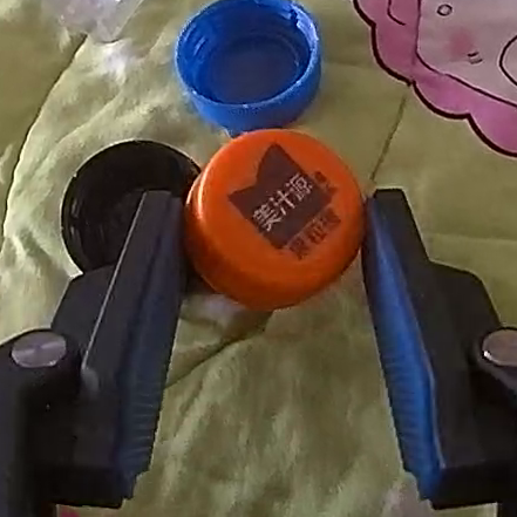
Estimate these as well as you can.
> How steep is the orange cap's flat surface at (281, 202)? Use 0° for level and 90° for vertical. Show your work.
Normal (right, down, forward): [0.19, -0.33, -0.93]
Up: [-0.18, -0.32, -0.93]
Result: 21°
